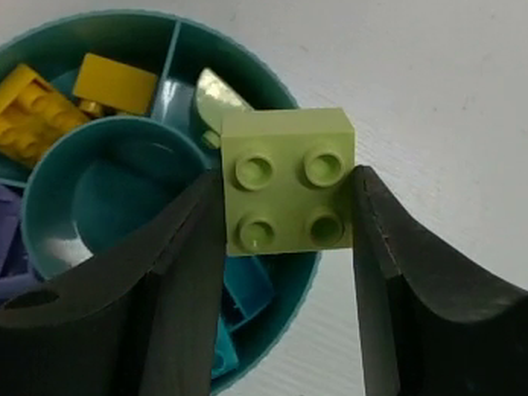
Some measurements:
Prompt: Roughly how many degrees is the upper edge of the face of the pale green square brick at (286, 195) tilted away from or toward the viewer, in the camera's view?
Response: toward by 22°

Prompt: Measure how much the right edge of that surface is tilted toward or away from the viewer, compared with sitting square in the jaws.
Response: away by 5°

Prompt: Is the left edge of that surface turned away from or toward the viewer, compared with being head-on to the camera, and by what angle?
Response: toward by 3°

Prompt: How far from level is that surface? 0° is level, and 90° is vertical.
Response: 24°

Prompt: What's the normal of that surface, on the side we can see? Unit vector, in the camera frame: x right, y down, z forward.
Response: (0.01, 0.38, -0.92)

